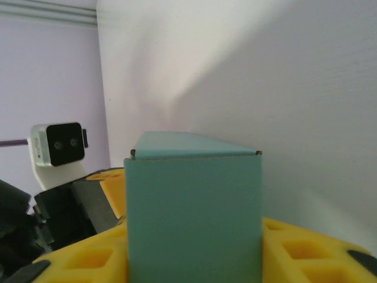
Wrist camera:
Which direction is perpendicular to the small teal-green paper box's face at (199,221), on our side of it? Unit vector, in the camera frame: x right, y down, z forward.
x=0.09, y=0.07, z=-0.99
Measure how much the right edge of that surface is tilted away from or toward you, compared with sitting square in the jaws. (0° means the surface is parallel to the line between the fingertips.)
Away from me by 6 deg.
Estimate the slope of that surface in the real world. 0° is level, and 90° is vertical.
67 deg.
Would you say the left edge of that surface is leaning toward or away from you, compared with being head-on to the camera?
Toward me.
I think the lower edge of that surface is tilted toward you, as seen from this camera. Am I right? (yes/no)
No.
